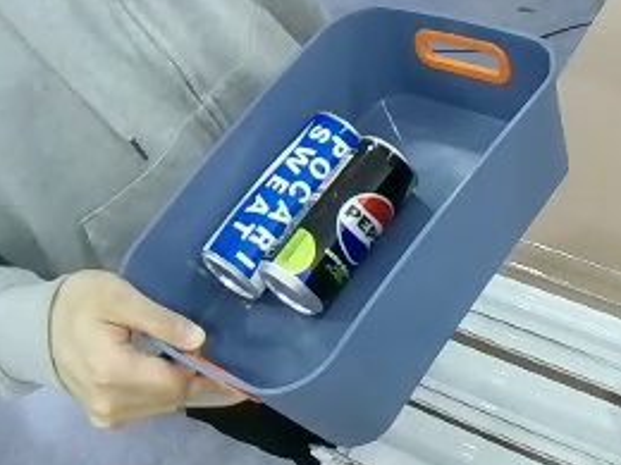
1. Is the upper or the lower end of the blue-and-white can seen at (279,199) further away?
The upper end
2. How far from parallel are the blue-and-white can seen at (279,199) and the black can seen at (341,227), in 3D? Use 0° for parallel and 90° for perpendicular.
3°
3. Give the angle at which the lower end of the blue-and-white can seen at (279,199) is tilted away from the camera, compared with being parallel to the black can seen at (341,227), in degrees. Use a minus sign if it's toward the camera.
-3
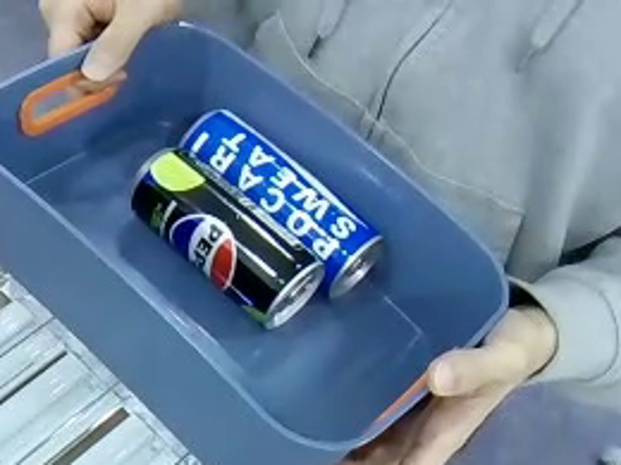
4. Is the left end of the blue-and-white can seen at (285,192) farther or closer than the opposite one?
Farther
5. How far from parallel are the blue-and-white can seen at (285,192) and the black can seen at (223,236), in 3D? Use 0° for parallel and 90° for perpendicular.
0°
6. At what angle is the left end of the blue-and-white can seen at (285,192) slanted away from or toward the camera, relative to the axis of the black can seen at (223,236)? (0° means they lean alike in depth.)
0°
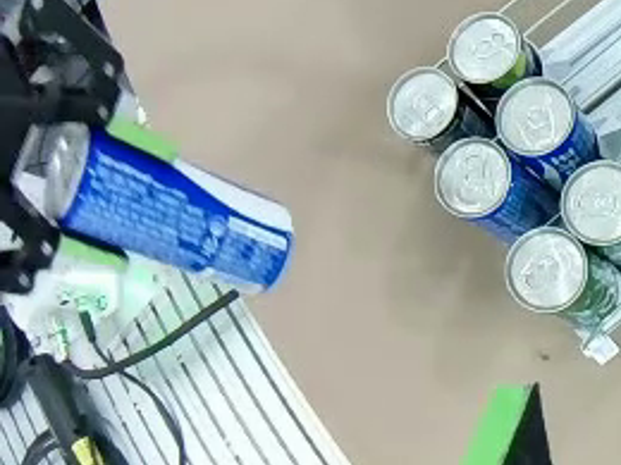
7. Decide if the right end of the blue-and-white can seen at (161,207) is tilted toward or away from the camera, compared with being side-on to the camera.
Away from the camera
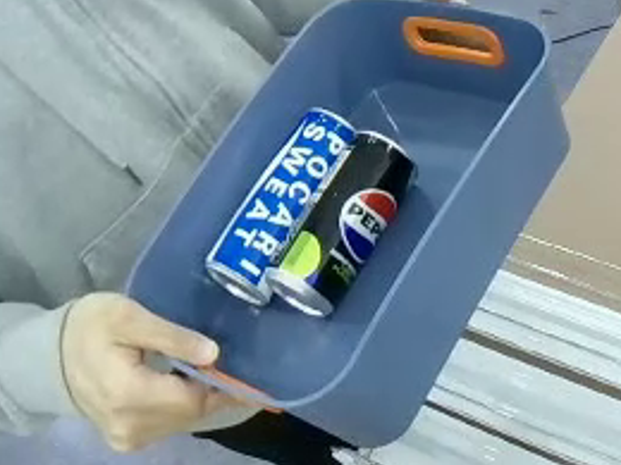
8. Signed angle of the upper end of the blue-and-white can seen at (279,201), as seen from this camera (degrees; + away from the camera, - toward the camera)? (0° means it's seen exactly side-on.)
19
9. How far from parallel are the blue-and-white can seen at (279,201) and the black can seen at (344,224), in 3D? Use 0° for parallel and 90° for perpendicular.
5°
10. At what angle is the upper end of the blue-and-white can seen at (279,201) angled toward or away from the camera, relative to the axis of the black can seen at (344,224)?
Away from the camera by 4°
